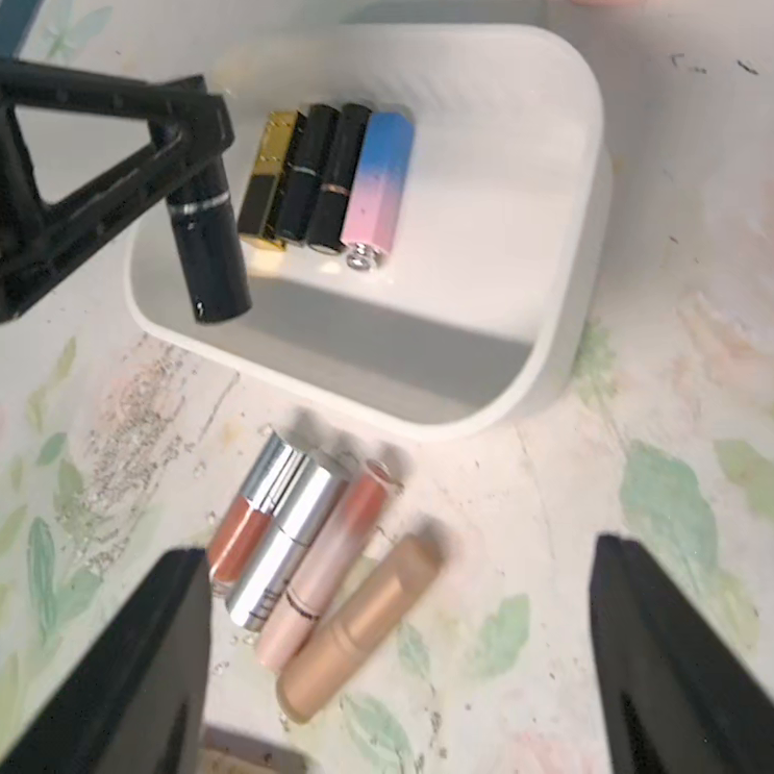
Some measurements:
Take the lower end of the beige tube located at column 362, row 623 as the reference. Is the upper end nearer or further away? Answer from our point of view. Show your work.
Ends: upper column 432, row 543; lower column 284, row 712
Axis, lower to upper (right, down, forward): (0.67, -0.70, -0.25)
Result: nearer
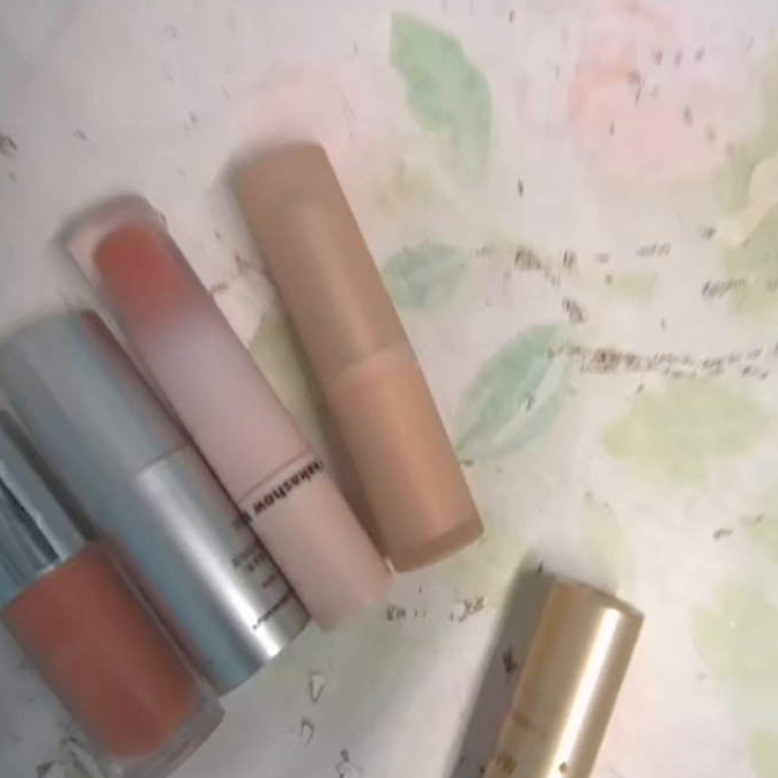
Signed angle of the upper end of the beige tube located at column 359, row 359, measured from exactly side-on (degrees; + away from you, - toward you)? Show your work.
Ends: upper column 271, row 154; lower column 443, row 557
Axis, lower to upper (right, down, forward): (-0.41, -0.91, 0.08)
Result: 8
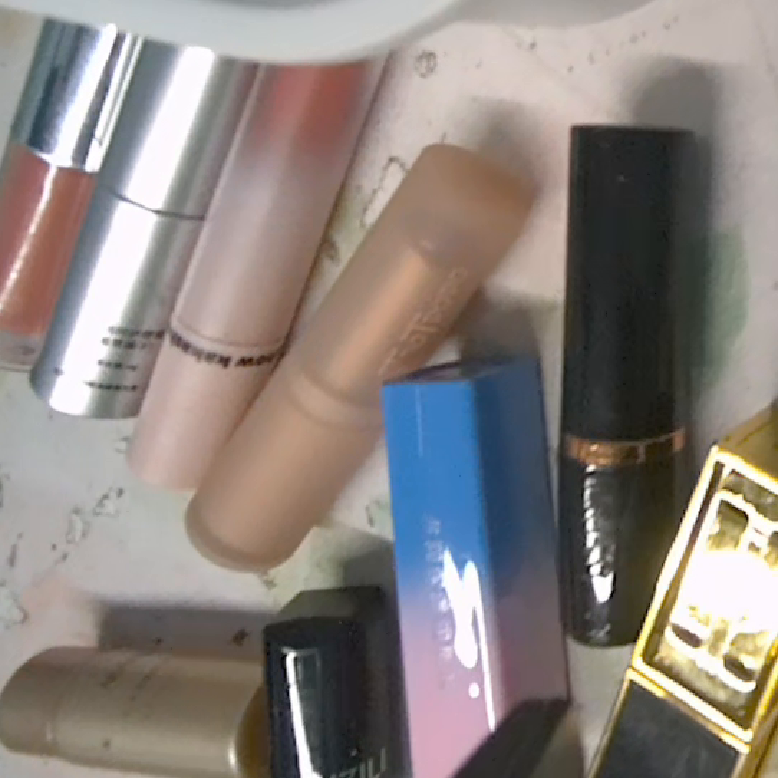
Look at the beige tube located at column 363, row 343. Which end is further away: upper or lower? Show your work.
Ends: upper column 486, row 155; lower column 218, row 564
Axis, lower to upper (right, down, forward): (0.44, -0.69, -0.58)
Result: the lower end
